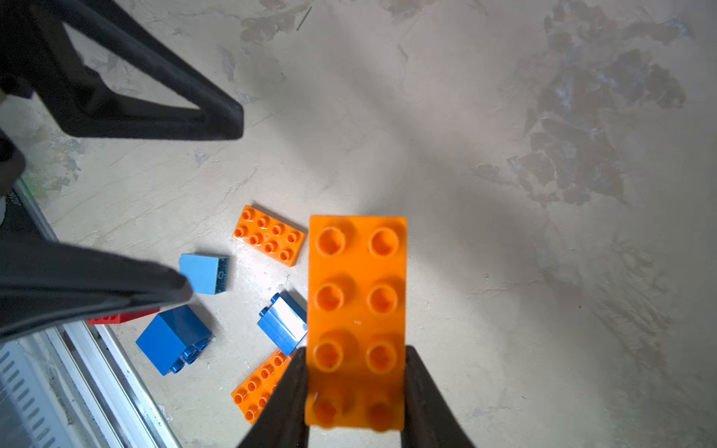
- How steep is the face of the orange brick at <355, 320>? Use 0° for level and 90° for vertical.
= 6°
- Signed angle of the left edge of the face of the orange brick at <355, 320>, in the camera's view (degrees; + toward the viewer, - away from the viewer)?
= -2
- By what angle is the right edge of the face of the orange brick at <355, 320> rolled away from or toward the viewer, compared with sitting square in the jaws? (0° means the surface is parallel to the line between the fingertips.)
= toward by 2°
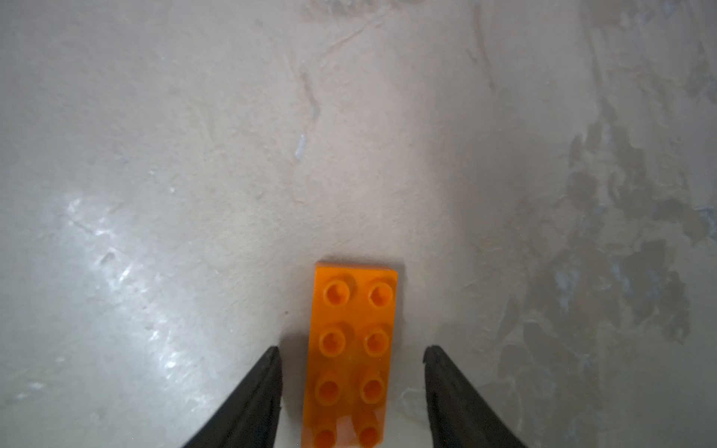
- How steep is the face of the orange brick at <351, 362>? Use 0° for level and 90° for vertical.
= 6°
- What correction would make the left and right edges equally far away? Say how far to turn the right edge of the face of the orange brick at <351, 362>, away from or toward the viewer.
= turn it toward the viewer by 7°
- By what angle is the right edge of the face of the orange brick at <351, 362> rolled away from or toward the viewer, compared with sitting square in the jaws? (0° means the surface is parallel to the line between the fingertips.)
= away by 7°
